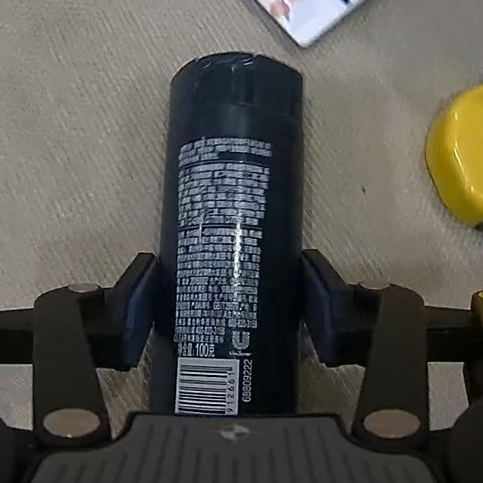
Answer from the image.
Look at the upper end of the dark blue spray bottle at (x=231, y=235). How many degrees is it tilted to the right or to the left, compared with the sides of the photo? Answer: right by 1 deg
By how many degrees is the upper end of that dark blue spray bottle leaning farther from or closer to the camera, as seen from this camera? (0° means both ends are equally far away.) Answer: farther by 15 deg
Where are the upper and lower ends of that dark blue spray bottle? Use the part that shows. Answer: (x=235, y=52) and (x=227, y=418)
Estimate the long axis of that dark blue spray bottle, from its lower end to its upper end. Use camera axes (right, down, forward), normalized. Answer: x=0.02, y=-0.97, z=0.22
